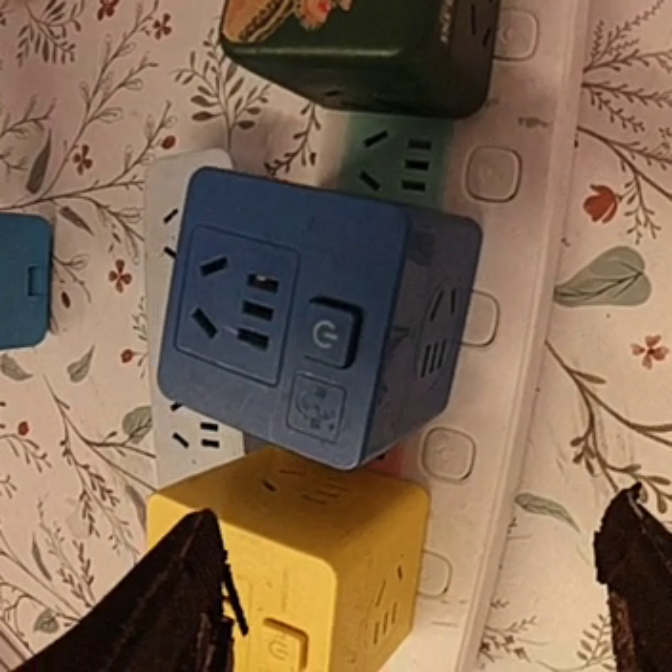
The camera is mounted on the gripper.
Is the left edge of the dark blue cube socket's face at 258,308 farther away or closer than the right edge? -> farther away
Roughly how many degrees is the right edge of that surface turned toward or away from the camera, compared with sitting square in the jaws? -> 21° toward
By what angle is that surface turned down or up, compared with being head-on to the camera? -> 4° down
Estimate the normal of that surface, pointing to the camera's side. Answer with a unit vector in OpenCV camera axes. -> [-0.46, 0.10, -0.88]
